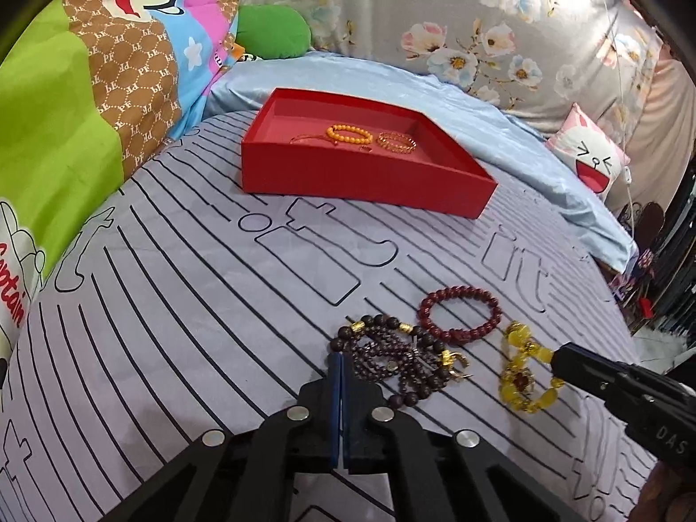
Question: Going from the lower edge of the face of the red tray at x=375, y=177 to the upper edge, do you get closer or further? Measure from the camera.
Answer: Closer.

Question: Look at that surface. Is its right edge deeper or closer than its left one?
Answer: Deeper.

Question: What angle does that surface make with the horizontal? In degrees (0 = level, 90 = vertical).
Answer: 89°.

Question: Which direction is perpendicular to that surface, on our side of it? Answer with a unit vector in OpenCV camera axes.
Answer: [0.11, 0.75, -0.65]

